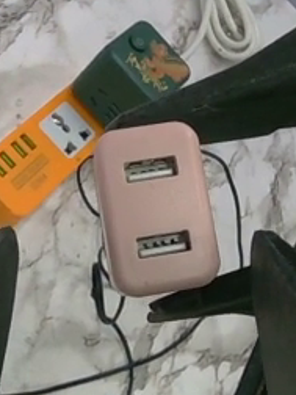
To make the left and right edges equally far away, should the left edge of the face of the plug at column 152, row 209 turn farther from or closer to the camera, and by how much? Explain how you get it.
Normal (right, down, forward): x=0.11, y=-0.12, z=-0.99
Result: Turn it farther from the camera by 7°
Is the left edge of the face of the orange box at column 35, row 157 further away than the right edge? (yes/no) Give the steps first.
Normal (right, down, forward): x=0.53, y=-0.33, z=-0.78
Result: No
